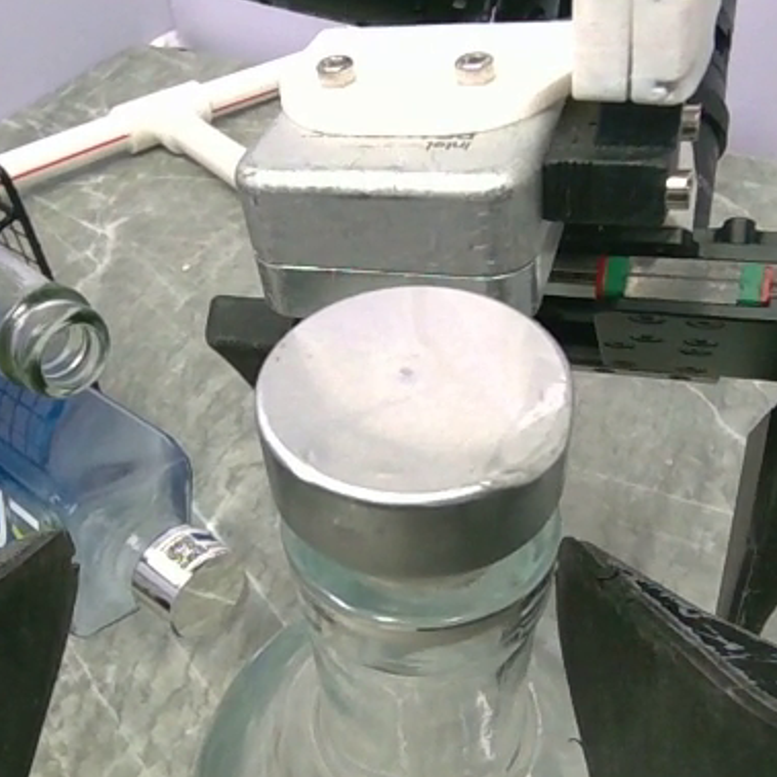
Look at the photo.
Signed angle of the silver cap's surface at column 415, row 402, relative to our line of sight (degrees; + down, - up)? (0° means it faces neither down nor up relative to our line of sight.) -41
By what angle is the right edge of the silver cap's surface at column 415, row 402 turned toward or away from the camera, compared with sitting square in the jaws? 7° toward the camera
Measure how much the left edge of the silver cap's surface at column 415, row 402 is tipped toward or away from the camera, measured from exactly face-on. 4° away from the camera
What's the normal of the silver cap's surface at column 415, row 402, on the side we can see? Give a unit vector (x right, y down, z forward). [-0.08, -0.66, -0.74]
